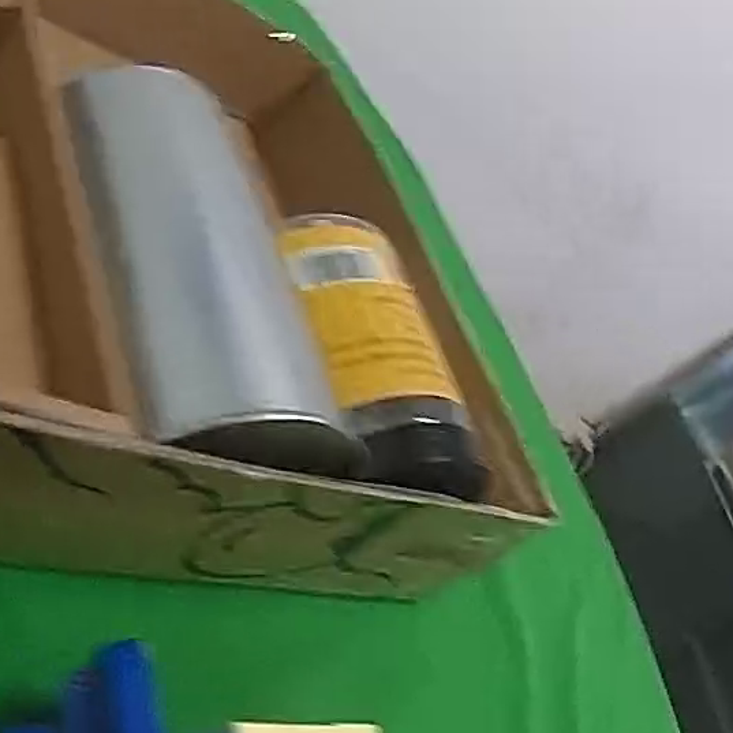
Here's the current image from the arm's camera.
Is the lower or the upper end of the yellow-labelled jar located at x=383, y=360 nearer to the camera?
lower
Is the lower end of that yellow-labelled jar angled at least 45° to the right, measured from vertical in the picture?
nope
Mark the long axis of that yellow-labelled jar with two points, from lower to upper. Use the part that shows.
x=445, y=518 and x=315, y=205
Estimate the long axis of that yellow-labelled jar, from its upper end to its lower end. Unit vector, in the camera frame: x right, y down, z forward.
[0.34, 0.85, -0.39]
